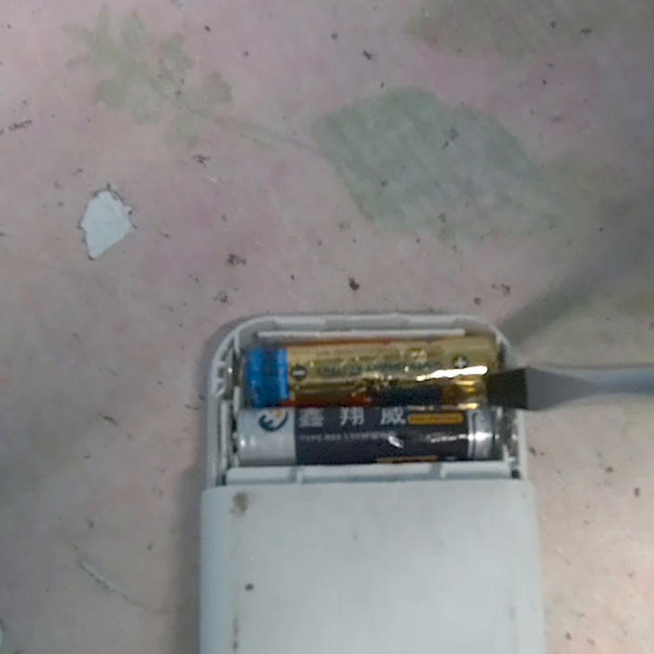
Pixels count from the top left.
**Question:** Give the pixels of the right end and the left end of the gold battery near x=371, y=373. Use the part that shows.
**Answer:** x=499, y=372 and x=243, y=375

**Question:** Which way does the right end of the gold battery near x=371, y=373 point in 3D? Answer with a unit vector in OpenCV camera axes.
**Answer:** x=1.00, y=-0.02, z=-0.01

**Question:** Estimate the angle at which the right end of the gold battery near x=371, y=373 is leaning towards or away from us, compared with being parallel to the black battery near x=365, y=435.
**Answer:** away by 2 degrees

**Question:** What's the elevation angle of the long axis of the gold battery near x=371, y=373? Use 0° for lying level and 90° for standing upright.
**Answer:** 0 degrees

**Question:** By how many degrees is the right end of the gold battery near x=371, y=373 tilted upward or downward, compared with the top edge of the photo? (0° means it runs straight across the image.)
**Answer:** up by 1 degree

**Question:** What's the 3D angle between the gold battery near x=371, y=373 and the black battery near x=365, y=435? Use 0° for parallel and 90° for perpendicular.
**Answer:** 2 degrees

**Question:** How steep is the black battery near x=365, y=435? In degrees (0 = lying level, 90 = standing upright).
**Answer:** 2 degrees

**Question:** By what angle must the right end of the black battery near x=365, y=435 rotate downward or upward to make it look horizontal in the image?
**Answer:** turn it down by 2 degrees

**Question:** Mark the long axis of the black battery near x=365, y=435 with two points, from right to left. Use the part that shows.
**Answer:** x=493, y=431 and x=234, y=440

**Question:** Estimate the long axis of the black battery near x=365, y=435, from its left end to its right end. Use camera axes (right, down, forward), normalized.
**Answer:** x=1.00, y=-0.03, z=-0.04

